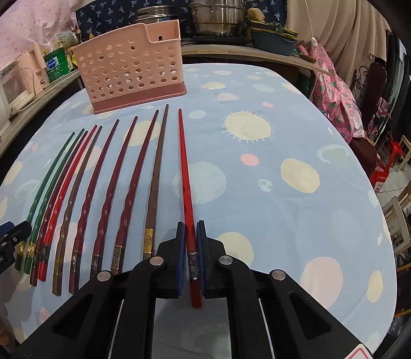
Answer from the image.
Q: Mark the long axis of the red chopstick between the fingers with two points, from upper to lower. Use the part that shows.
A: (179, 108) and (197, 308)
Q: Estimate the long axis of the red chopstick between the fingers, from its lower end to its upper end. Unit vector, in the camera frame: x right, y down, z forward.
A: x=-0.14, y=-0.76, z=0.63
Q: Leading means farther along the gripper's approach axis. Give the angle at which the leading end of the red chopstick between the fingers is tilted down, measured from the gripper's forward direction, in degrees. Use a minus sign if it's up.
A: -37
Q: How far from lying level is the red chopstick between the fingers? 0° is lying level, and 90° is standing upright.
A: 1 deg
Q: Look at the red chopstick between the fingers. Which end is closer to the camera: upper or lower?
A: the lower end
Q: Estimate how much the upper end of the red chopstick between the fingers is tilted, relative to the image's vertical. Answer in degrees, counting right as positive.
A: -5
